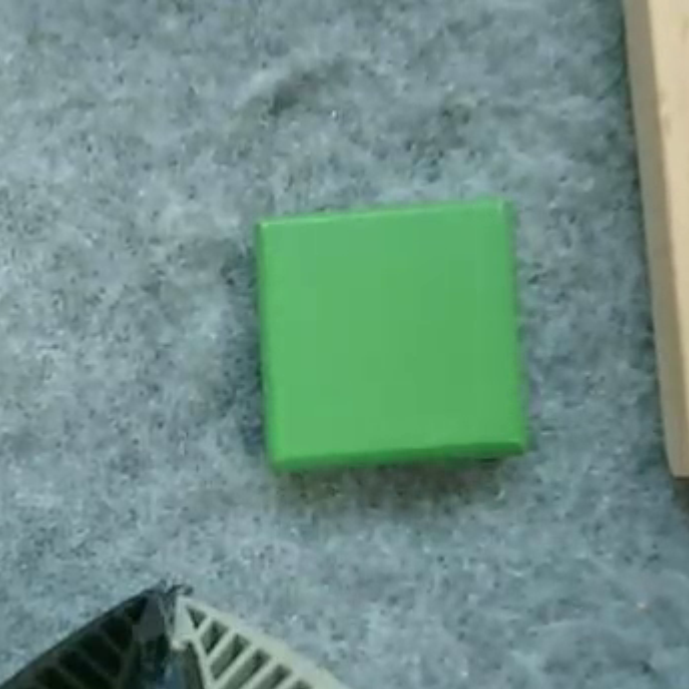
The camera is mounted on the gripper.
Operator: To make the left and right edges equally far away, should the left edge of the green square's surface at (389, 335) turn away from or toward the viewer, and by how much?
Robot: Turn it 5° away from the viewer.
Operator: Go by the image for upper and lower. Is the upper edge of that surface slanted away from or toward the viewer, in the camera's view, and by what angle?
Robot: 12° away from the viewer.
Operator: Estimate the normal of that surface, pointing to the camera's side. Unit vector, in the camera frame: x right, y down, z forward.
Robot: x=0.03, y=-0.21, z=-0.98
